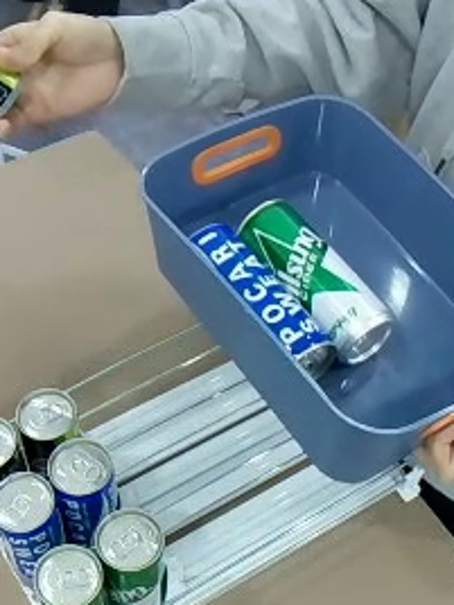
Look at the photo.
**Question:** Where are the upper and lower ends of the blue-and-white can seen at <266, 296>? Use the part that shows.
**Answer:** <204, 225> and <327, 367>

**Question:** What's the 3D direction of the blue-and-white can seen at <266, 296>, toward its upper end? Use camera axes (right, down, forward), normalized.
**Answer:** [-0.57, -0.69, 0.45]

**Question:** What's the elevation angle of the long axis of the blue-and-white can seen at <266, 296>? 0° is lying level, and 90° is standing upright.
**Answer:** 4°.

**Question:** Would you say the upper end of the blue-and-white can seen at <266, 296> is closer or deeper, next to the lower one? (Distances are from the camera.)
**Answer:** Deeper.

